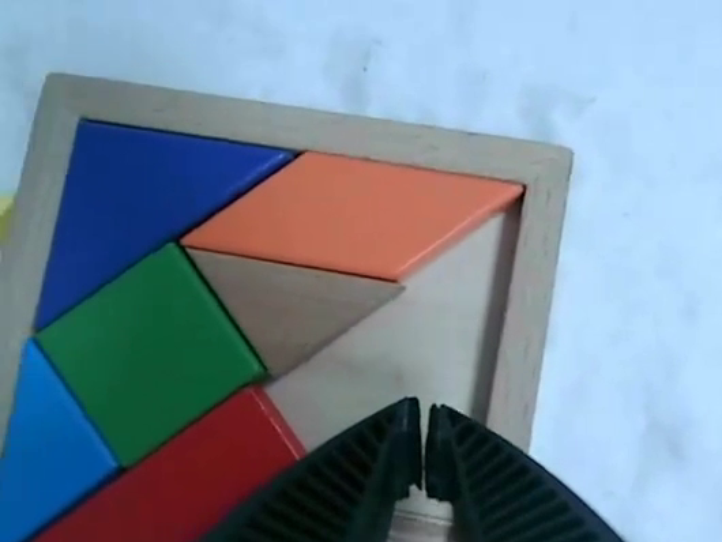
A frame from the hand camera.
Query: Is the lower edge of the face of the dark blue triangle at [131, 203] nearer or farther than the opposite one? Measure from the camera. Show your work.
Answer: Normal (right, down, forward): [-0.09, -0.22, -0.97]
Result: Nearer.
